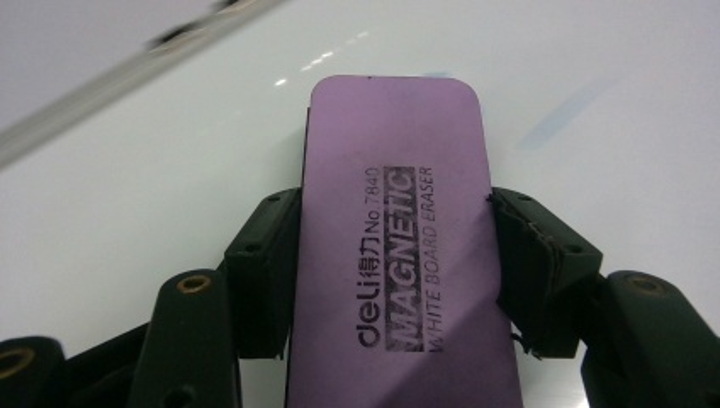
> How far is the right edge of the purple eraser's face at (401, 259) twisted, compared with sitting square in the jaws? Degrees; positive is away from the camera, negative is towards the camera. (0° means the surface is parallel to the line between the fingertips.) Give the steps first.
Normal (right, down, forward): (0.03, -0.38, -0.92)
Line between the fingertips: (1.00, 0.00, 0.00)
Result: 2
